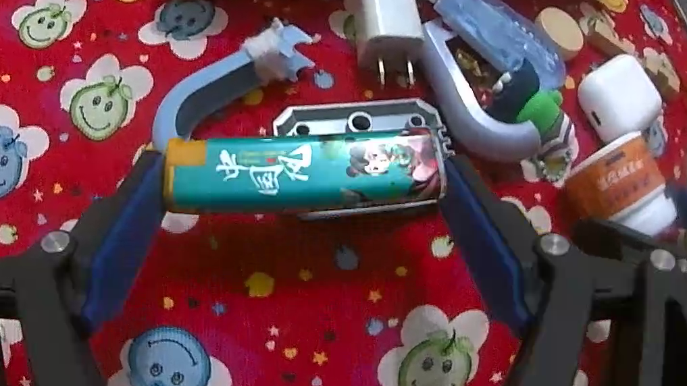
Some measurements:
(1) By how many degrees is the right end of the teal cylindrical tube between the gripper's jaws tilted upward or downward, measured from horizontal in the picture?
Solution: up by 4 degrees
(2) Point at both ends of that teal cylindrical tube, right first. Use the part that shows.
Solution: [442, 160] and [163, 180]
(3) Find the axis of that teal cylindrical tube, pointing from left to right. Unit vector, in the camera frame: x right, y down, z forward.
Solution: x=0.99, y=-0.09, z=0.13
